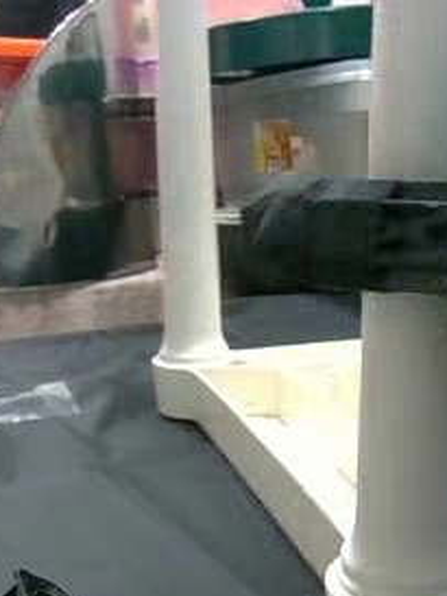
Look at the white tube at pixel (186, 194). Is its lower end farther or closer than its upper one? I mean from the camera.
Farther.
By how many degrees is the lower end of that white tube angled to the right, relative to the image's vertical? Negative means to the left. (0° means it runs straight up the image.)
3
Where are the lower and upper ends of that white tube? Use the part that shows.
(194, 365) and (177, 0)
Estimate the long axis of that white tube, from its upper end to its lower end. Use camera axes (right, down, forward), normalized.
x=0.02, y=0.96, z=0.27
